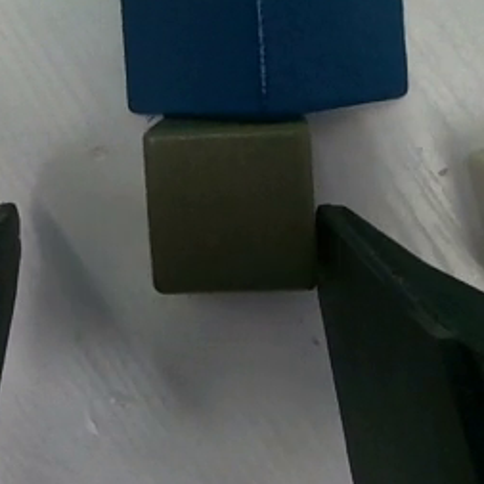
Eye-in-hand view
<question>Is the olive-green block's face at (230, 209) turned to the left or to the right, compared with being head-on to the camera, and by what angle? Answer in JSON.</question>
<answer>{"direction": "left", "degrees": 4}</answer>
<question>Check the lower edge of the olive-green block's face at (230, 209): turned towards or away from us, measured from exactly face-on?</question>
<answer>away</answer>
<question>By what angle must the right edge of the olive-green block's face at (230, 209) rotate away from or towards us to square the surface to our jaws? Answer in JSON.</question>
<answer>{"turn": "away", "degrees": 8}</answer>
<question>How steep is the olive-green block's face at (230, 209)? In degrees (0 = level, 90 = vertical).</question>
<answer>1°</answer>
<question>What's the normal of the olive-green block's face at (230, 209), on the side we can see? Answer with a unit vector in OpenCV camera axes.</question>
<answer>x=-0.06, y=0.25, z=-0.97</answer>
